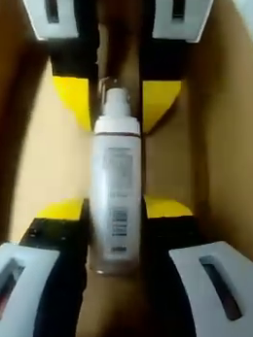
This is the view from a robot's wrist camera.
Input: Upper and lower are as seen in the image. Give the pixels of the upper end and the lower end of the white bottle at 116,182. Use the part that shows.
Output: 116,88 and 115,274
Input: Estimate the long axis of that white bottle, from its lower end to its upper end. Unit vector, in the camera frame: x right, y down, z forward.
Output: [-0.01, -0.98, 0.22]
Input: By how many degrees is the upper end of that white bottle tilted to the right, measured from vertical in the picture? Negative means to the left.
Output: 1
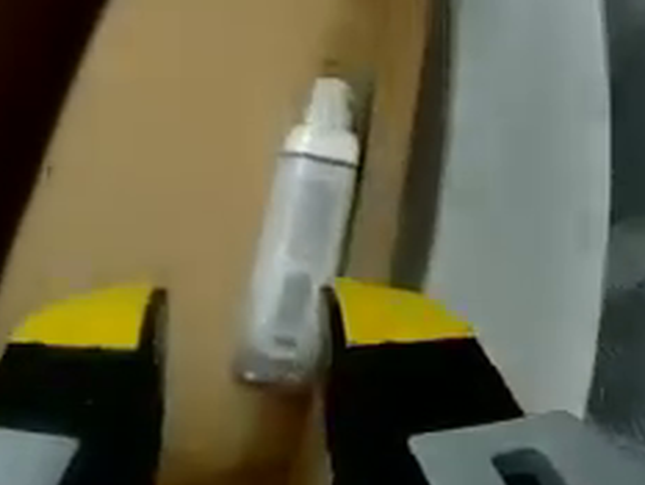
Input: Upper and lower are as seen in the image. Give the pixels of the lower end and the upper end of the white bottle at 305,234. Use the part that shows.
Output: 263,386 and 341,79
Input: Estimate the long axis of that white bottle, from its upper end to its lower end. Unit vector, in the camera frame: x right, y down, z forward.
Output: [-0.22, 0.95, -0.20]
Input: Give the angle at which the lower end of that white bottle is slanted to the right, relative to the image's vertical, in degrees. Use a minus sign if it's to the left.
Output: -14
